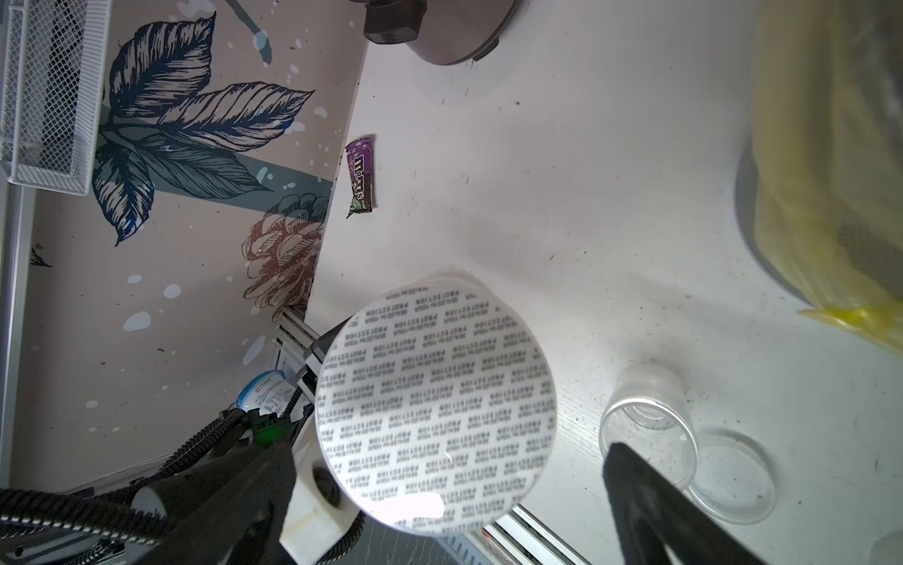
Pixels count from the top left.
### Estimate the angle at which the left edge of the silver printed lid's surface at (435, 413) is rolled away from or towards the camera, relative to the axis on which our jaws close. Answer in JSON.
{"direction": "away", "degrees": 2}

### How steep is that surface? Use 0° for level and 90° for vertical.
30°.

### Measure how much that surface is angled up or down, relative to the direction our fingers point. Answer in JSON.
{"direction": "up", "degrees": 24}

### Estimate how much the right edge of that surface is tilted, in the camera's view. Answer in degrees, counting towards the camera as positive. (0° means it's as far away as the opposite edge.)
5

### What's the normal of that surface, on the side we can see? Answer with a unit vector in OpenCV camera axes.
x=-0.04, y=0.05, z=-1.00

